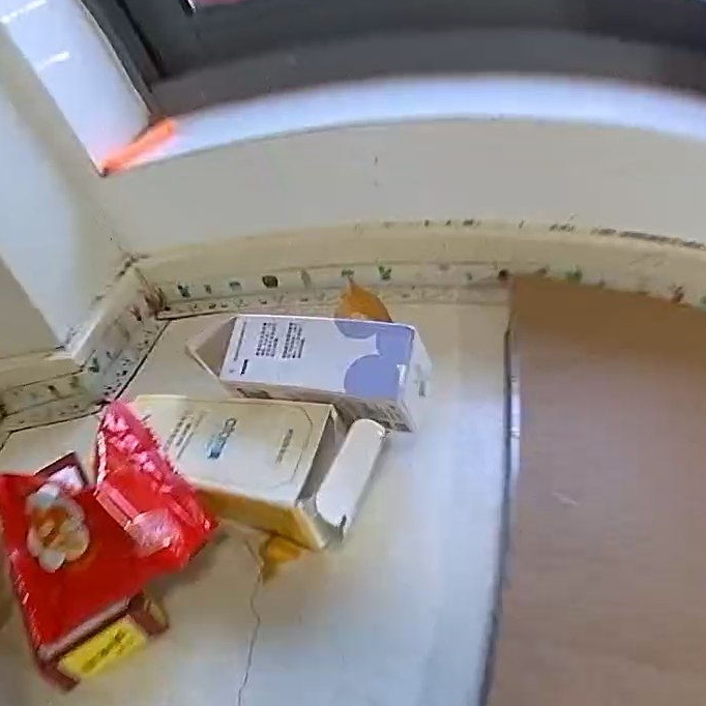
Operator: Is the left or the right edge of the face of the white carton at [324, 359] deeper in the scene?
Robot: left
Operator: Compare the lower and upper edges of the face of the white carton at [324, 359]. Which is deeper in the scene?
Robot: upper
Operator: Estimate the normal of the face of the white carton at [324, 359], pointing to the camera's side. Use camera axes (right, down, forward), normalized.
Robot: x=-0.30, y=-0.46, z=-0.84
